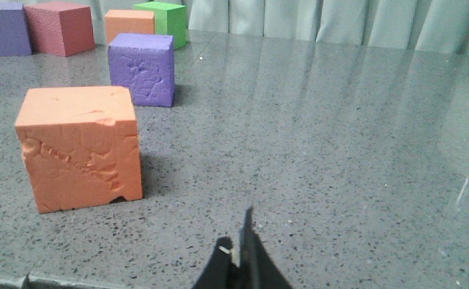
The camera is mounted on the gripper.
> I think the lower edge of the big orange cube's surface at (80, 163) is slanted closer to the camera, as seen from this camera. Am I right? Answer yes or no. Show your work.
Normal (right, down, forward): (0.31, 0.46, -0.83)
Result: No.
